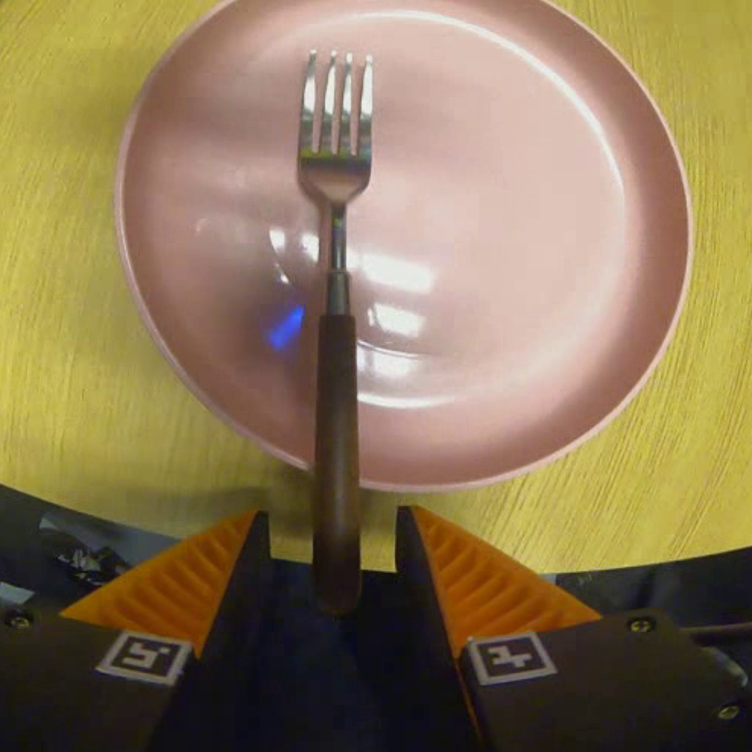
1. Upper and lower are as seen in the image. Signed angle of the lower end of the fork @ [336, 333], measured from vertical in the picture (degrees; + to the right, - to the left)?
1
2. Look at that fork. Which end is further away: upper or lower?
the upper end
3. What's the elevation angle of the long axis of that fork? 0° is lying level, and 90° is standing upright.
20°
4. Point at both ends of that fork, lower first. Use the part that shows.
[340, 614] and [335, 50]
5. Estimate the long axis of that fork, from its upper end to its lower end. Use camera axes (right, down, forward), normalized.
x=0.03, y=0.98, z=-0.19
